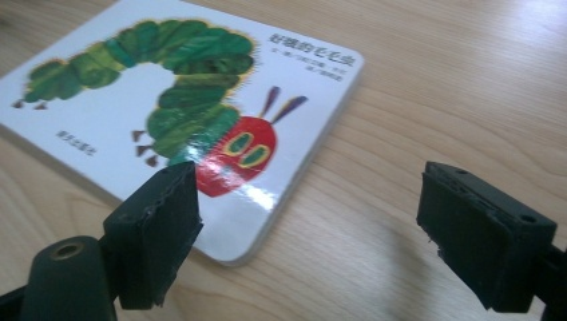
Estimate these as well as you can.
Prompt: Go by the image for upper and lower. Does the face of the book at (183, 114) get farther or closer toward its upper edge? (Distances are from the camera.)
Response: Farther.

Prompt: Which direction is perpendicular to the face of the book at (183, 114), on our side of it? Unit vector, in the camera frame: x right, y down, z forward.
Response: x=-0.05, y=-0.54, z=-0.84

